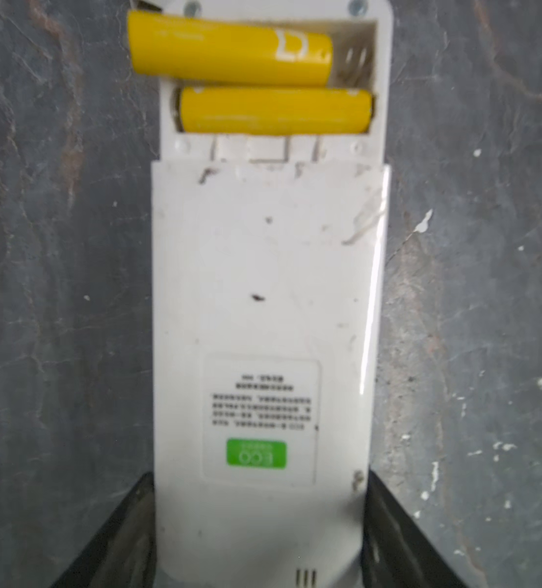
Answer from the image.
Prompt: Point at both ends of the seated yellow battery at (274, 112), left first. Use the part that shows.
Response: (177, 110) and (371, 114)

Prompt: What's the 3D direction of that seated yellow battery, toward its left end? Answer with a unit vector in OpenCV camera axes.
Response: x=-1.00, y=-0.05, z=0.01

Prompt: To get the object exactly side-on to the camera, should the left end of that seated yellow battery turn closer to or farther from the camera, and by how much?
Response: turn it 1° closer to the camera

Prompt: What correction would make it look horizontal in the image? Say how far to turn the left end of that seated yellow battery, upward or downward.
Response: turn it 1° downward

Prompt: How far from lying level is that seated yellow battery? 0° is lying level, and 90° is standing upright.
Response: 8°

